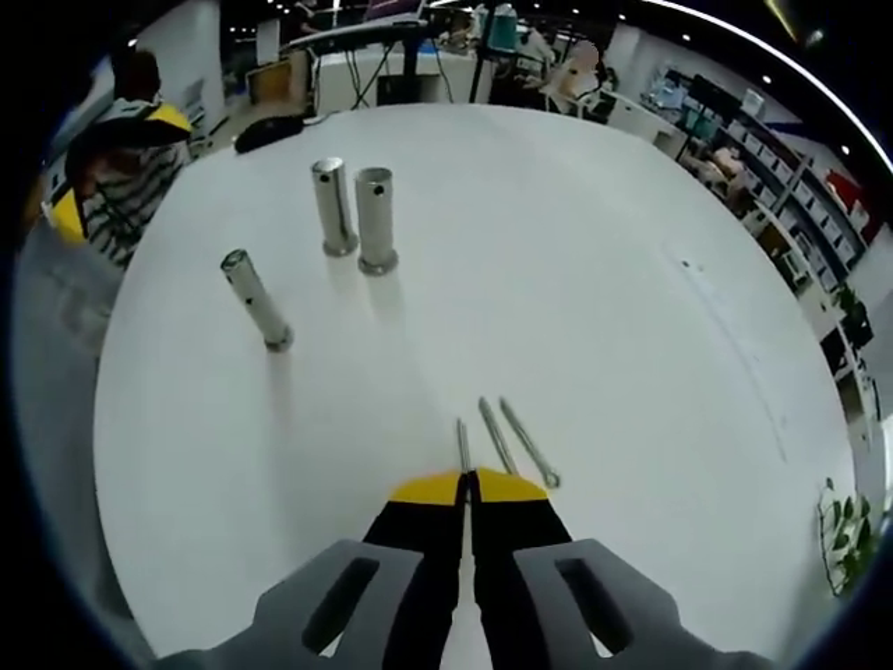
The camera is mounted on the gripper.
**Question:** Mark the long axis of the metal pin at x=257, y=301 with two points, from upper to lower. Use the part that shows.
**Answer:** x=229, y=253 and x=288, y=347

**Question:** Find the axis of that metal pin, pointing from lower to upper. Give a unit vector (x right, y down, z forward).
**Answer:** x=0.09, y=-0.51, z=-0.85

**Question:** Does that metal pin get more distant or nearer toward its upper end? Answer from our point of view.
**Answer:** Nearer.

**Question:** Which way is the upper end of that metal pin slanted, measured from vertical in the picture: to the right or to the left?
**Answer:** To the left.

